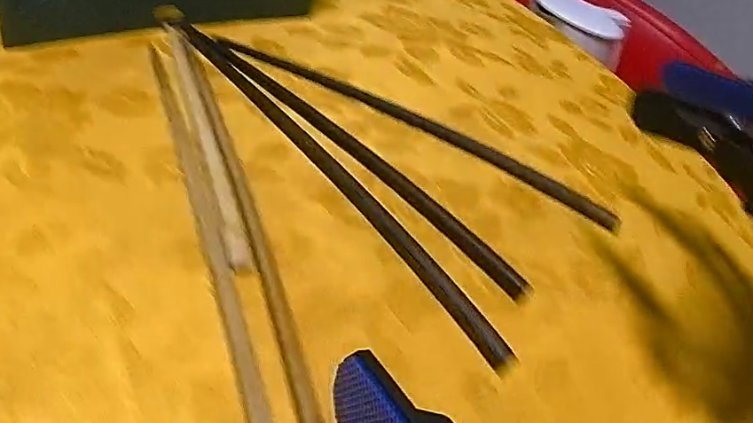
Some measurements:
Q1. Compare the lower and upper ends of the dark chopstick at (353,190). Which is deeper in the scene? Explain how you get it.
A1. Ends: lower (505,366); upper (182,29)
Axis, upper to lower (right, down, forward): x=0.62, y=0.62, z=-0.48
Result: upper

